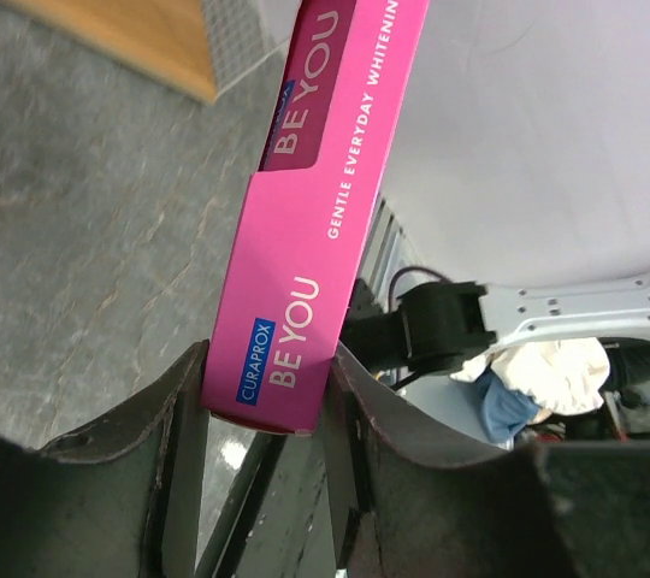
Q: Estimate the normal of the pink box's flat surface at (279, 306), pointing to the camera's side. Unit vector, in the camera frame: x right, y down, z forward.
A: x=0.03, y=0.05, z=-1.00
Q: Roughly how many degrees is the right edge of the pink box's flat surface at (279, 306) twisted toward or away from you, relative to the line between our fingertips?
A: Toward by 5 deg
